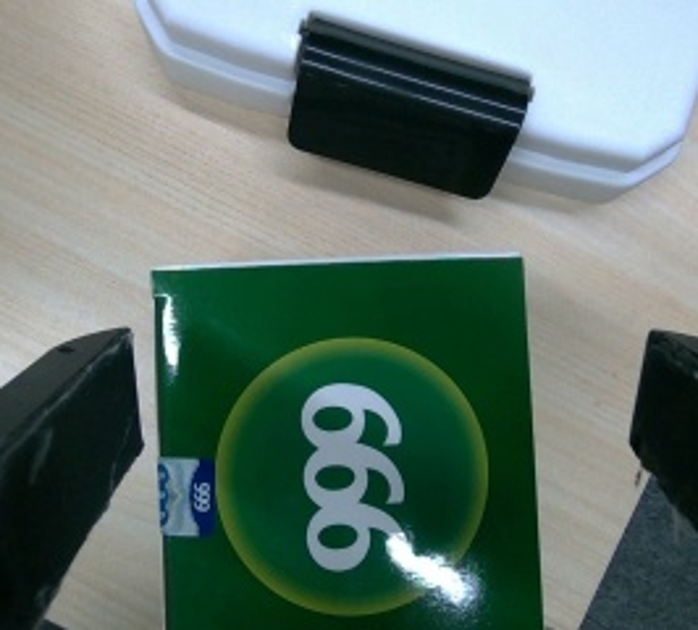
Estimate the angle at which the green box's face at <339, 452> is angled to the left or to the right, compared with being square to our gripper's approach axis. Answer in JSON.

{"direction": "right", "degrees": 3}

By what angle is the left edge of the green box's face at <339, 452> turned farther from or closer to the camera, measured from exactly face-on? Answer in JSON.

{"direction": "closer", "degrees": 3}

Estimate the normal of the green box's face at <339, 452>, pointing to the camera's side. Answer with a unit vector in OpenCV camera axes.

[0.07, -0.05, -1.00]

